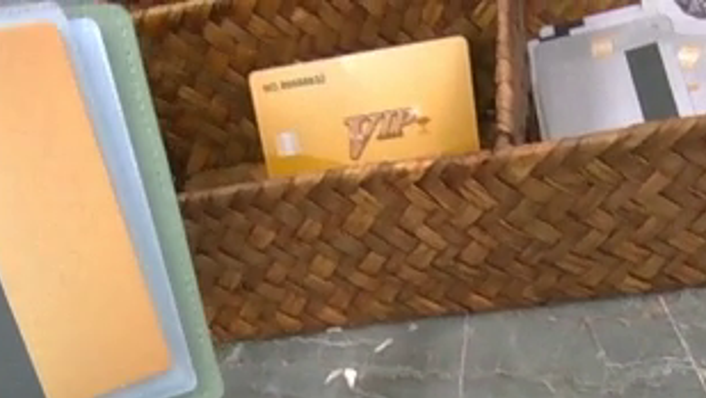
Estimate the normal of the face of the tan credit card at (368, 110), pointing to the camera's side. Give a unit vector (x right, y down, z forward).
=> [-0.19, 0.19, -0.96]
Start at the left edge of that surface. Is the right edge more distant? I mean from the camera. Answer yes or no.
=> no
